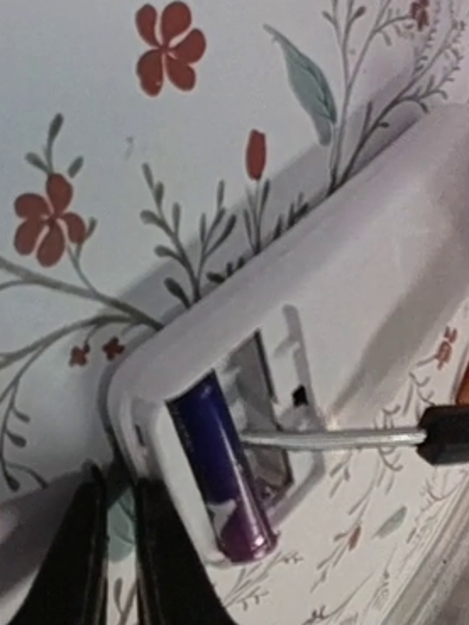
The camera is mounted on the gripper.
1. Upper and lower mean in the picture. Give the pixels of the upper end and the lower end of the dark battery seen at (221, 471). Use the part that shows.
(190, 381) and (252, 561)
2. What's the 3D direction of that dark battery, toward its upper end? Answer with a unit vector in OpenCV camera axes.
[-0.27, -0.87, -0.42]
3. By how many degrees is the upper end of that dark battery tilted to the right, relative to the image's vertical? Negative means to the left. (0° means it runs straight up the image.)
-19
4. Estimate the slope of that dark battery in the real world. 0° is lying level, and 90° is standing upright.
8 degrees
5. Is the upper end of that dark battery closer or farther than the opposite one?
Closer
